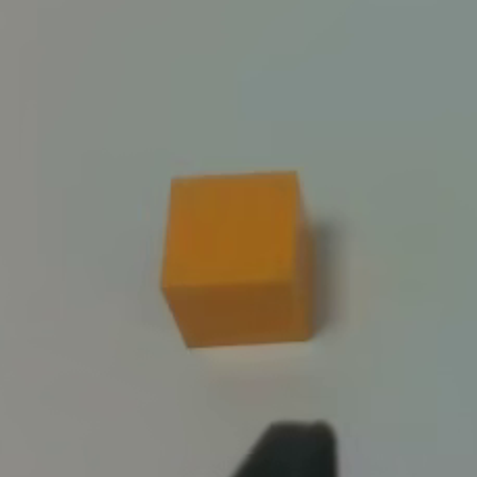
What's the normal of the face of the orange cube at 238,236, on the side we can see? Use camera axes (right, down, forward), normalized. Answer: x=-0.16, y=-0.52, z=-0.84
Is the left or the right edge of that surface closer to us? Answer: Right
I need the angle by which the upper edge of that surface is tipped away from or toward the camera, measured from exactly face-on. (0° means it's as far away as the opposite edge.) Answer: 32 degrees away
